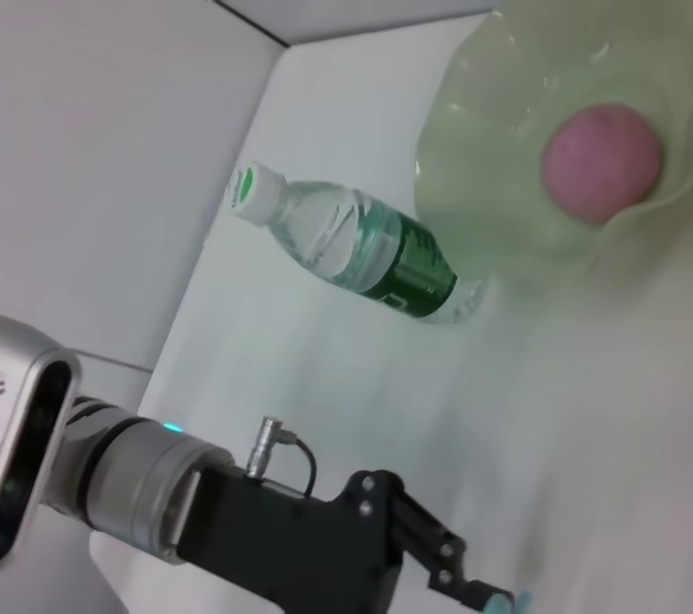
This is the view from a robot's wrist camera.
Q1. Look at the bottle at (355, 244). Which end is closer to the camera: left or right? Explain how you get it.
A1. Ends: right (472, 313); left (234, 173)
Axis, left to right (right, down, forward): [0.79, 0.42, 0.44]
Result: left

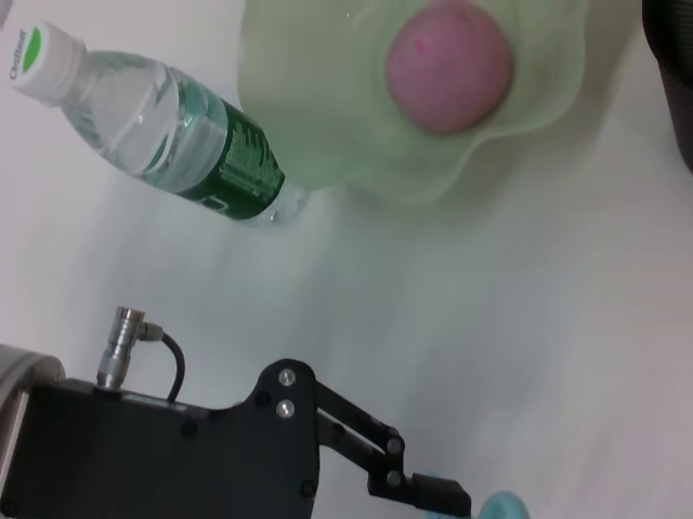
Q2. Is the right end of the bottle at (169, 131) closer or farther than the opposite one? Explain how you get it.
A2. Ends: right (300, 211); left (16, 37)
Axis, left to right (right, down, forward): [0.61, 0.35, 0.72]
Result: farther

